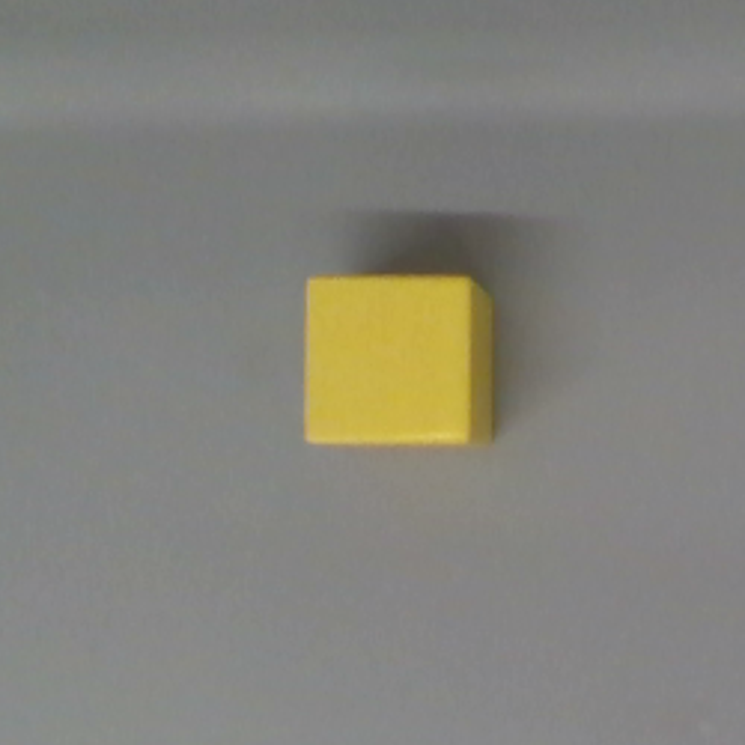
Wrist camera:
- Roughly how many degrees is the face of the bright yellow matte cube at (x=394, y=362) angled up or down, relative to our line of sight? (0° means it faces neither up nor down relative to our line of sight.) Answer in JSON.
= {"direction": "up", "degrees": 8}
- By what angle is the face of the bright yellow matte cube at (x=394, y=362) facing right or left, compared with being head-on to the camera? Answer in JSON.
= {"direction": "left", "degrees": 11}
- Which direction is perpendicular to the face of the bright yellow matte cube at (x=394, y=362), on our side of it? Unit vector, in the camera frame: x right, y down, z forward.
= [-0.20, -0.12, -0.97]
